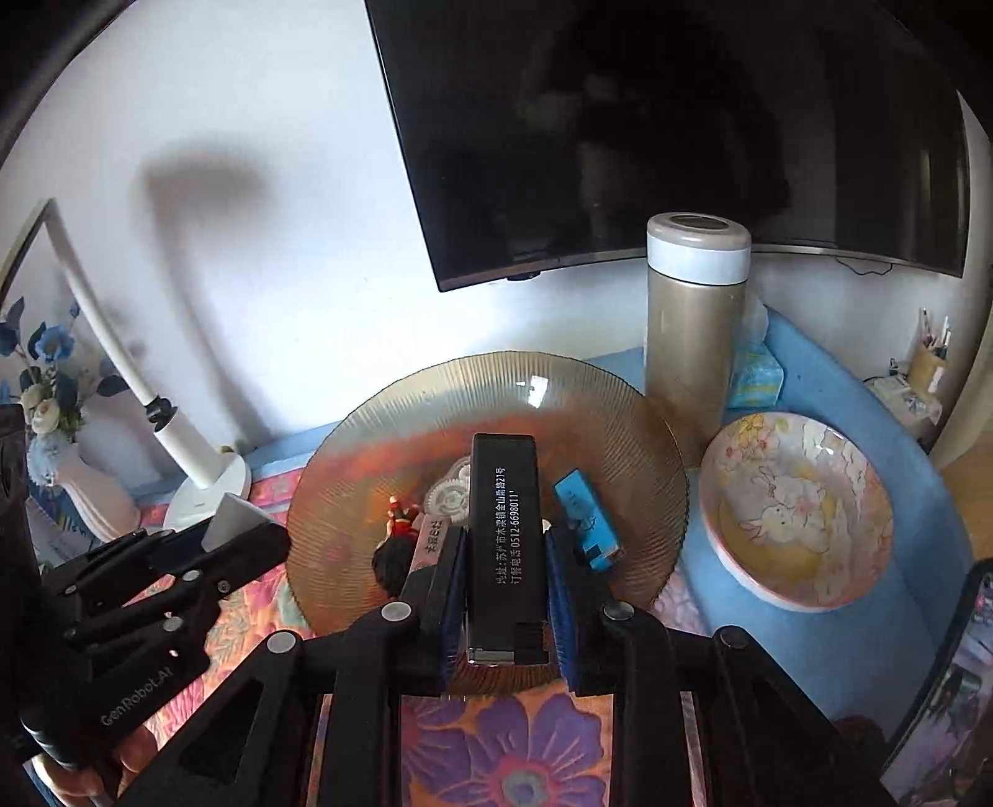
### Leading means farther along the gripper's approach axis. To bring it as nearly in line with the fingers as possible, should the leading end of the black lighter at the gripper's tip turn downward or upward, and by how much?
Turn it 36 deg down

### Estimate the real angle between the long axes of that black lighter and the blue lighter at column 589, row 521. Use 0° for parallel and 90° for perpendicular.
20 deg

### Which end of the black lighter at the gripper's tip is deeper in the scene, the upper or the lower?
Upper

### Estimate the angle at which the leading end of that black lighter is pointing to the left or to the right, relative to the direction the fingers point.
1 deg left

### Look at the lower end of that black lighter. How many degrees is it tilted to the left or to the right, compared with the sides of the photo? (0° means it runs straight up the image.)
2 deg right

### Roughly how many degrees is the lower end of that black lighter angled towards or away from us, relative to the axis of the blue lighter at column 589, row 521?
16 deg away

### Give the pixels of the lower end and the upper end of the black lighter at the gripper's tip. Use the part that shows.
column 510, row 667 and column 503, row 433

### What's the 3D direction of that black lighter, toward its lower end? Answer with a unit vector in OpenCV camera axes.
[0.01, 0.71, -0.71]

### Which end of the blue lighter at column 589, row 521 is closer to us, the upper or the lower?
Lower

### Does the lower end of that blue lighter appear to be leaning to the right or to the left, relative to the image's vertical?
Right

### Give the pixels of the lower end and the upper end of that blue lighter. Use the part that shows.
column 612, row 568 and column 565, row 475

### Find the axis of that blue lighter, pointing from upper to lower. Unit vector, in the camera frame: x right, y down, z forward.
[0.18, 0.46, -0.87]

